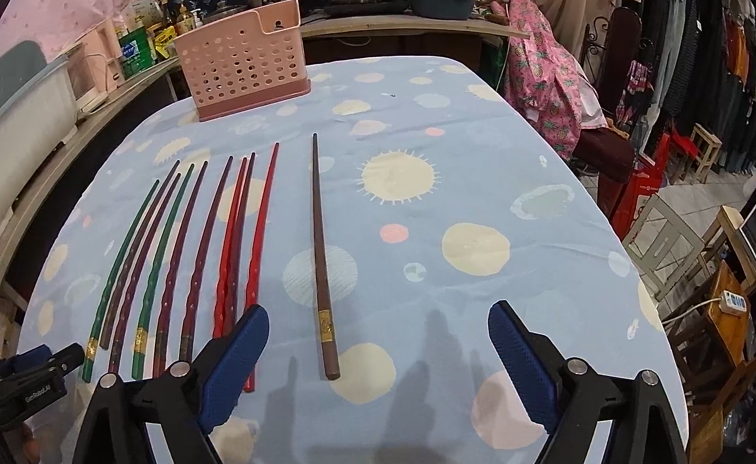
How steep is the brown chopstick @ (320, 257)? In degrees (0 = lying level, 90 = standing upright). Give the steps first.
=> Ends: upper (315, 134); lower (333, 380)
Axis, lower to upper (right, down, forward): [-0.18, -0.73, 0.65]
Up: [-0.06, -0.65, -0.76]
Result: 1 degree.
